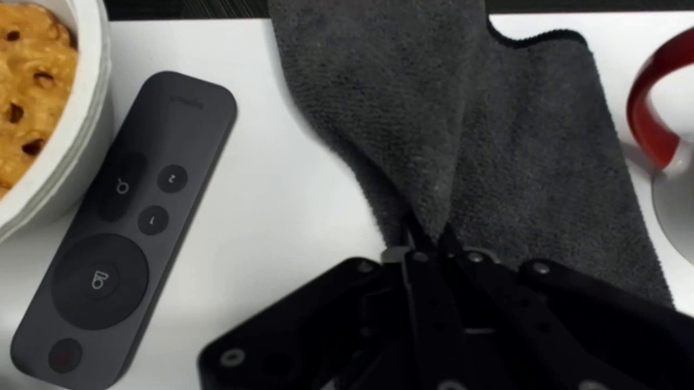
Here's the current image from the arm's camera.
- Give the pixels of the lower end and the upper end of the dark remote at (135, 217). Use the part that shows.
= (54, 386) and (201, 76)
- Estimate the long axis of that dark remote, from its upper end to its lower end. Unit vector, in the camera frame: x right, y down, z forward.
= [-0.31, 0.92, -0.24]
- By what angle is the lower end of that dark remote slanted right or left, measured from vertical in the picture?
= Left by 25 deg.
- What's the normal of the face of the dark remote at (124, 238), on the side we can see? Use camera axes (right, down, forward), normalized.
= [0.01, -0.25, -0.97]
